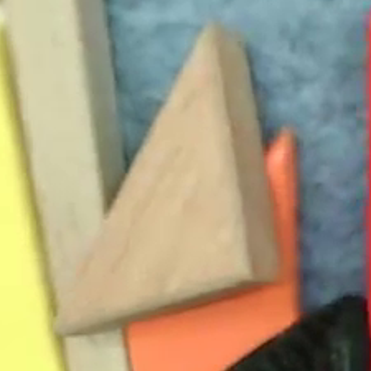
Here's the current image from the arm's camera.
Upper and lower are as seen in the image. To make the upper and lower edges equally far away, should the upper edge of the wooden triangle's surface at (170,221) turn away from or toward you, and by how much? Turn it 3 degrees away from me
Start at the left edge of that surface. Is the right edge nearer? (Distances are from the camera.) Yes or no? Yes
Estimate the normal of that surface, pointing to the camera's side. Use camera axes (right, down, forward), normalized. x=-0.63, y=-0.01, z=-0.78
